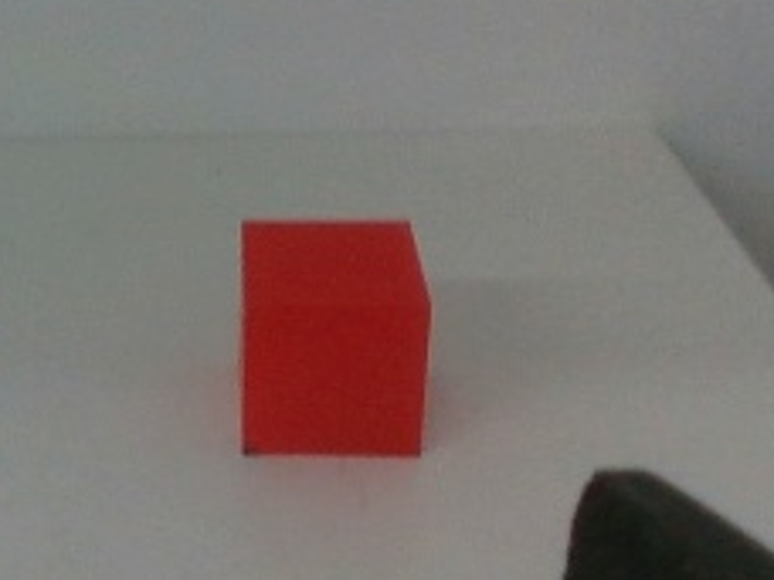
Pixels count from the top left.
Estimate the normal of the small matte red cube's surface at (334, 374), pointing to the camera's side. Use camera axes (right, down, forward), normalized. (0.14, 0.50, -0.86)
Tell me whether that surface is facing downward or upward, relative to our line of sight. down
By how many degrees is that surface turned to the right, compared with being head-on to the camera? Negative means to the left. 7
